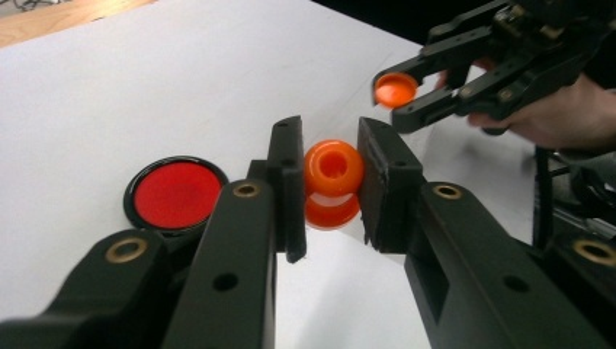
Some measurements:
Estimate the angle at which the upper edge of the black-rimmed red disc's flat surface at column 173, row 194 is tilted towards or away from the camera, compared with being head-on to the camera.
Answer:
37° away from the camera.
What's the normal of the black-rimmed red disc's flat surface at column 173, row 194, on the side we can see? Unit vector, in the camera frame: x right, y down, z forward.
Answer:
x=0.17, y=-0.64, z=-0.75
